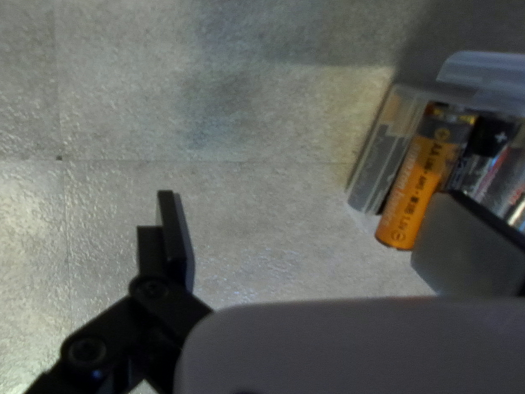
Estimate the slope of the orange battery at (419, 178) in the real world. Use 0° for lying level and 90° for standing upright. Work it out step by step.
Ends: upper (454, 106); lower (388, 245)
Axis, lower to upper (right, down, forward): x=0.26, y=-0.89, z=-0.38
Up: x=0.28, y=0.49, z=-0.83
Result: 2°
